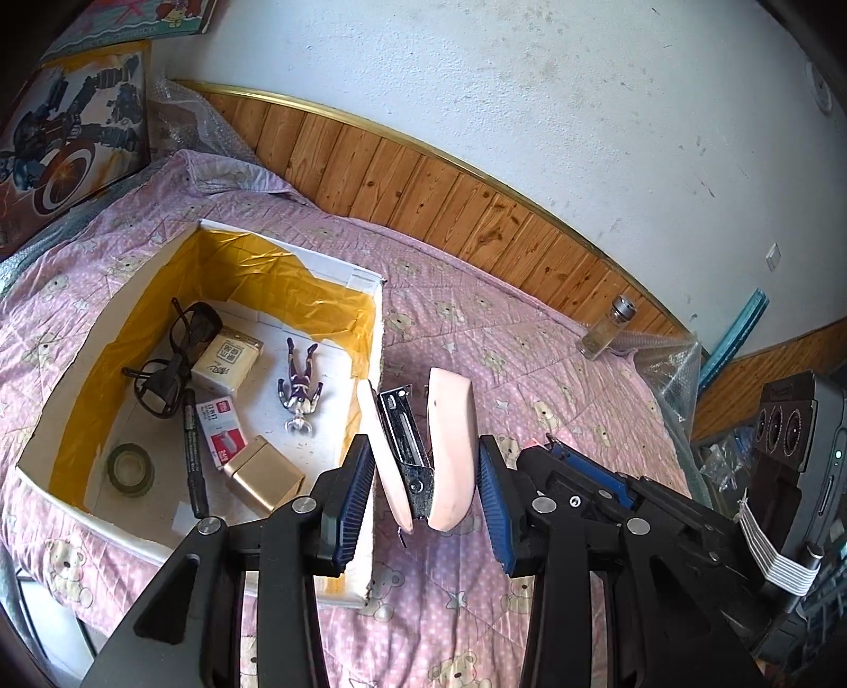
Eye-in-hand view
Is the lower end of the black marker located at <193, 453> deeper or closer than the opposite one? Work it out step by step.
Ends: lower <202, 518>; upper <190, 388>
Axis, upper to lower (right, down, forward): x=0.48, y=0.62, z=-0.62
Result: Closer.

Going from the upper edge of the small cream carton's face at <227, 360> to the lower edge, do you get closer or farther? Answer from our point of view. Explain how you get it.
Normal (right, down, forward): x=0.47, y=-0.65, z=-0.60
Result: Closer.

